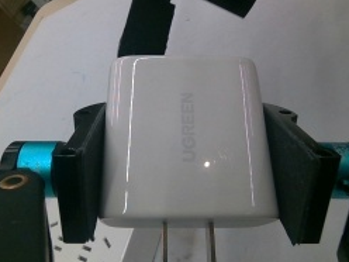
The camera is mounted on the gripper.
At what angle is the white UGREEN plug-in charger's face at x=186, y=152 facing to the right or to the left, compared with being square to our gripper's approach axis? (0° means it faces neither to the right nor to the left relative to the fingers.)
0°

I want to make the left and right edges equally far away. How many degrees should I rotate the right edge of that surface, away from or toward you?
Turn it toward me by 6°

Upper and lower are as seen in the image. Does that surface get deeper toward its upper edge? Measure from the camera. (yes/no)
Yes

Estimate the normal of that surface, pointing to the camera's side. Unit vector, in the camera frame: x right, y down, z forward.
[0.06, -0.28, -0.96]

